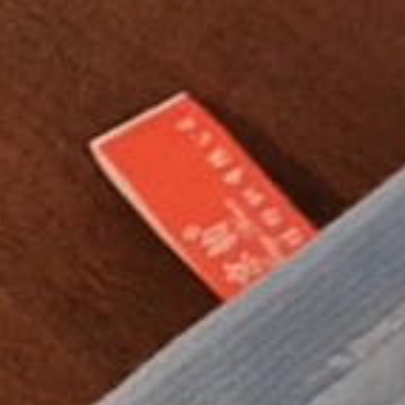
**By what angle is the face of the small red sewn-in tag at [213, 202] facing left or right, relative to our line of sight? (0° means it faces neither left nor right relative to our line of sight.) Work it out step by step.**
Normal (right, down, forward): (-0.20, -0.53, -0.82)
Result: Left by 13 degrees

